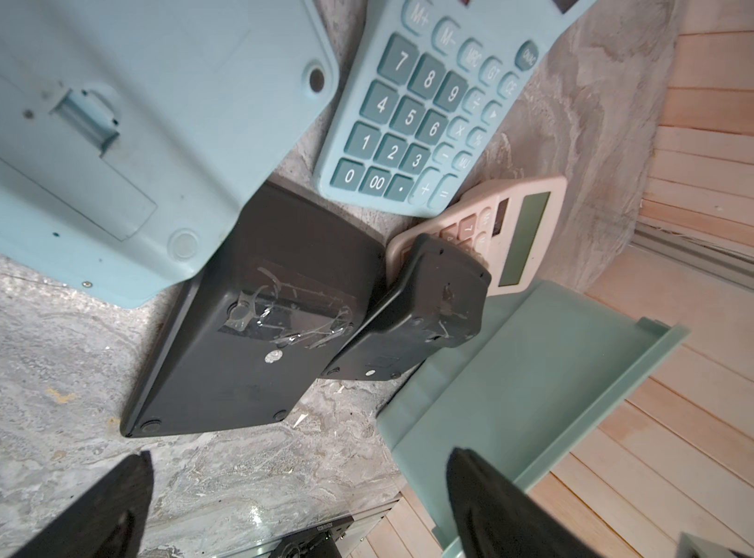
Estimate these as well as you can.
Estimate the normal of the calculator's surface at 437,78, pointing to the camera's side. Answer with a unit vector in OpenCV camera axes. (0.58, 0.63, -0.52)
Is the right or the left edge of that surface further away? the right edge
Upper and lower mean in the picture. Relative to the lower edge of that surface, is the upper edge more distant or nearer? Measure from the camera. nearer
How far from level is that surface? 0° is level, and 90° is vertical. 7 degrees
